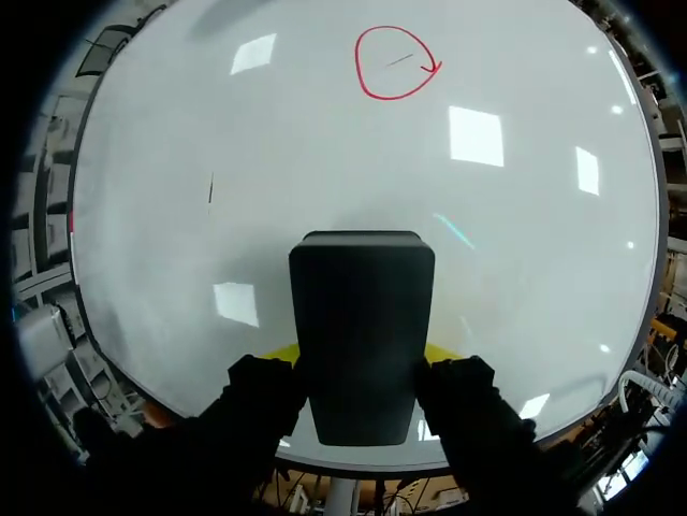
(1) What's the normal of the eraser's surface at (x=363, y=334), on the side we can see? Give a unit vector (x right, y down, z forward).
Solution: (-0.07, 0.19, -0.98)
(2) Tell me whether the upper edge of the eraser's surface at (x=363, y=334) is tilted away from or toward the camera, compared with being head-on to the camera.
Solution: Toward.
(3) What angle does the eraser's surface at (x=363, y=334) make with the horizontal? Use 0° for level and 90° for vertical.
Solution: 4 degrees.
